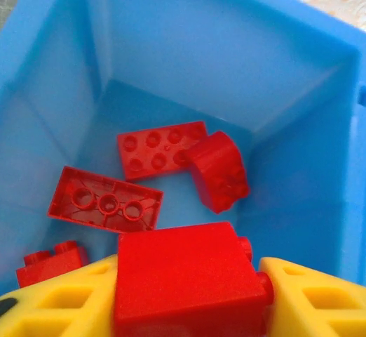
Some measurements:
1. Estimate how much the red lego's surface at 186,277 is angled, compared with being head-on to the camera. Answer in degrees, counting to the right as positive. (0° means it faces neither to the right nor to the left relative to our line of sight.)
1
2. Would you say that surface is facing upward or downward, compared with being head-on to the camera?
upward
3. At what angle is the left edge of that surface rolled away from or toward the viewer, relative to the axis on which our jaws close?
3 degrees toward the viewer
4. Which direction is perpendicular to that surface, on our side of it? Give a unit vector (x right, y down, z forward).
(0.01, -0.87, -0.49)
